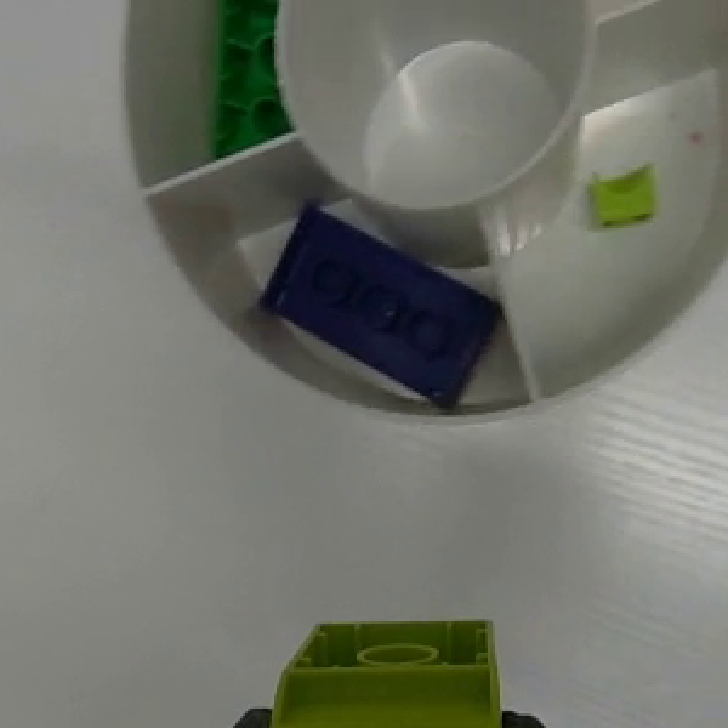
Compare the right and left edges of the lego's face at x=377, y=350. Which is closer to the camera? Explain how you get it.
Normal (right, down, forward): (-0.28, -0.12, -0.95)
Result: right
